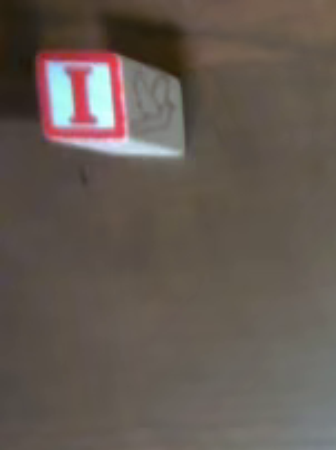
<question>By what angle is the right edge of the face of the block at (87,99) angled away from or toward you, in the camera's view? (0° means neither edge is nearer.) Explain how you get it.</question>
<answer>Normal (right, down, forward): [-0.61, -0.04, -0.79]
Result: toward me by 41°</answer>
